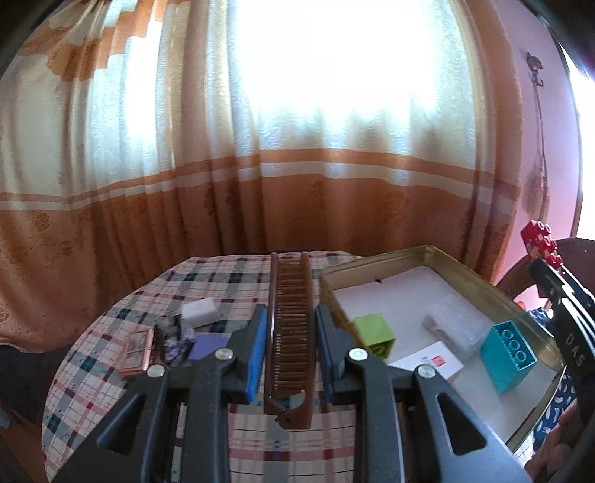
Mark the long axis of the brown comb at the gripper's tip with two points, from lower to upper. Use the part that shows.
x=288, y=429 and x=292, y=252
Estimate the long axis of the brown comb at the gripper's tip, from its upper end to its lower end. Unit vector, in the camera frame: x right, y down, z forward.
x=0.00, y=0.75, z=-0.66
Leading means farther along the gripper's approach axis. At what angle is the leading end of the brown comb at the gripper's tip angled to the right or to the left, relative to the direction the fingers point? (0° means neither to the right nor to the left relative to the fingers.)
2° right
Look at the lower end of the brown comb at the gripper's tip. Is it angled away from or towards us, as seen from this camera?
towards
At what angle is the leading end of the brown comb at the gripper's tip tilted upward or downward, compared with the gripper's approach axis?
37° up
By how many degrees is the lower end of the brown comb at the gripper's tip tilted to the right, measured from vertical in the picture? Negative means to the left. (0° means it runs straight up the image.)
-1
